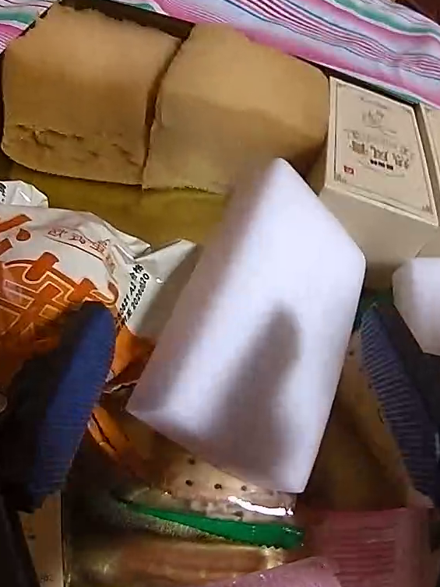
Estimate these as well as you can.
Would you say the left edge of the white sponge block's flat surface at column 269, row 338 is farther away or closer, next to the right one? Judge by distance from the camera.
Closer
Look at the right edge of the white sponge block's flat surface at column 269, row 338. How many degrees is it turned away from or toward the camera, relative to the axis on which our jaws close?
Away by 39 degrees
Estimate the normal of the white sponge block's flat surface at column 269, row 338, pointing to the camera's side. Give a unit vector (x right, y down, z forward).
[0.62, -0.13, -0.78]
